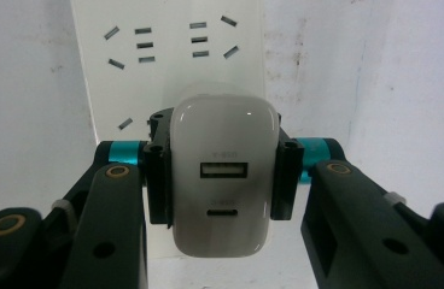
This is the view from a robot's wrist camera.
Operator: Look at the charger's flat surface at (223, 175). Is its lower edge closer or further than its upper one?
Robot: further
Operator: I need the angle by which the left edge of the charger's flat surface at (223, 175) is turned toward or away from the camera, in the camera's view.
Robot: 6 deg toward
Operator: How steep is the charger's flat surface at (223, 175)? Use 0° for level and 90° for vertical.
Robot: 3 deg
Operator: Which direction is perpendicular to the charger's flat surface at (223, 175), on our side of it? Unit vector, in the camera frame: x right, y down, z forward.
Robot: x=0.10, y=0.24, z=-0.97
